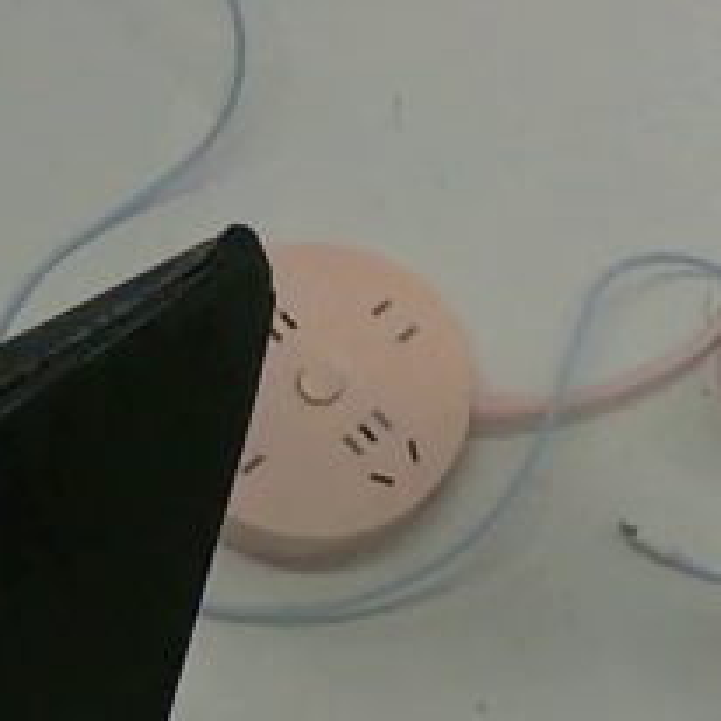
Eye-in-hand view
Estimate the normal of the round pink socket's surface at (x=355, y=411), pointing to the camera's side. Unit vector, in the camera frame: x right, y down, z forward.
[0.19, -0.33, -0.92]
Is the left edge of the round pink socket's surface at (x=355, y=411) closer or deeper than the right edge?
Closer.
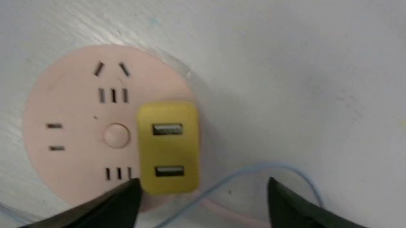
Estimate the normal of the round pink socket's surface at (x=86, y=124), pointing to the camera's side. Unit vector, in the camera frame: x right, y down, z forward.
[0.13, 0.03, -0.99]
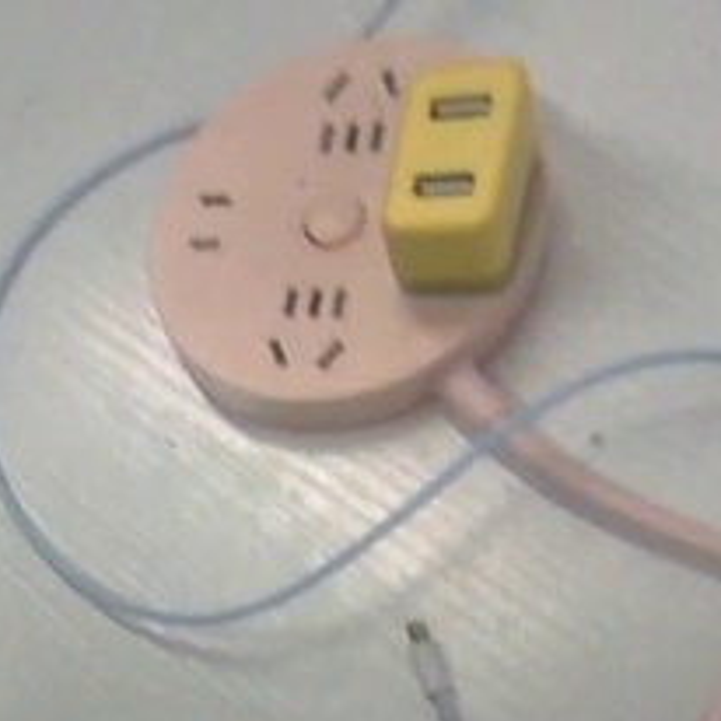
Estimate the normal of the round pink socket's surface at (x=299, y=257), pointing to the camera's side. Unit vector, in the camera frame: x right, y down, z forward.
[-0.10, -0.30, -0.95]
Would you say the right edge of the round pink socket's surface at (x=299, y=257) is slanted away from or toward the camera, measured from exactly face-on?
Toward.
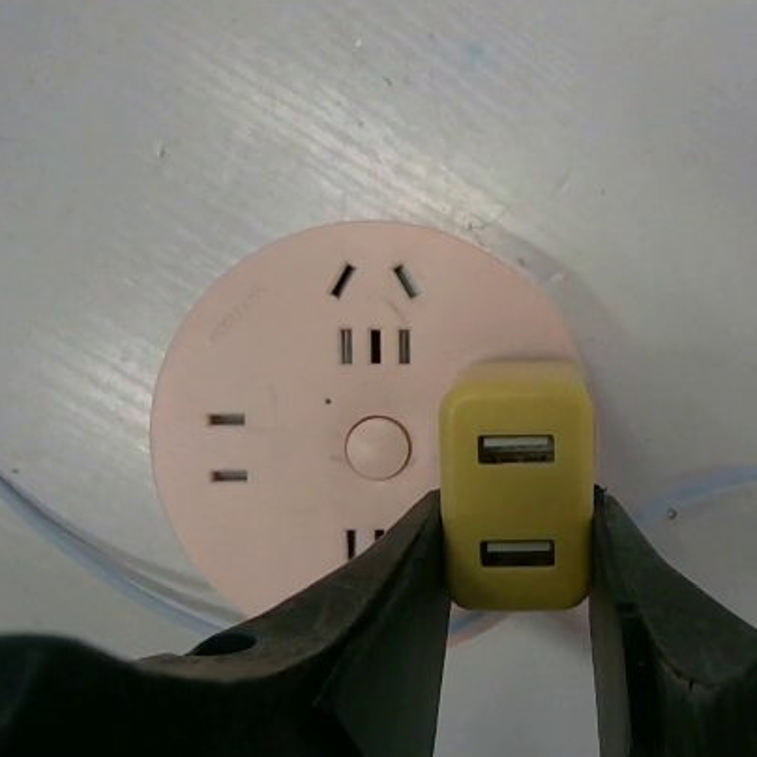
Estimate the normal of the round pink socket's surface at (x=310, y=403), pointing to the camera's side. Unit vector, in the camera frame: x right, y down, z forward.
[-0.17, 0.10, -0.98]
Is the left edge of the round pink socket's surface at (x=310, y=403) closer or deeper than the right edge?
Deeper.
